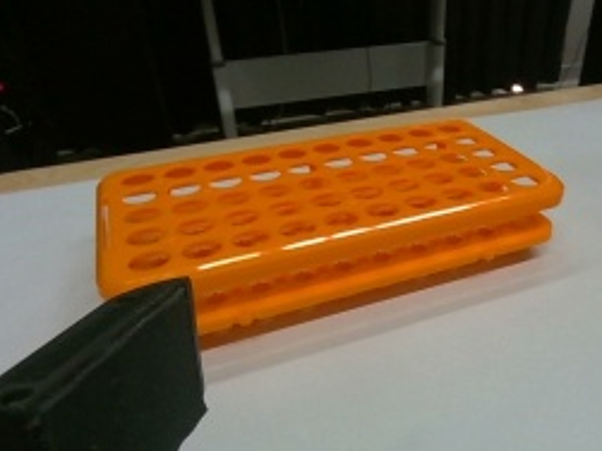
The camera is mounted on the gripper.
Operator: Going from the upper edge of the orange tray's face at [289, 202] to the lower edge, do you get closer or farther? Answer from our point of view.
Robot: Closer.
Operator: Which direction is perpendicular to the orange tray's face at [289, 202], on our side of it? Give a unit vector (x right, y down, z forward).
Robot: [-0.10, -0.85, -0.51]
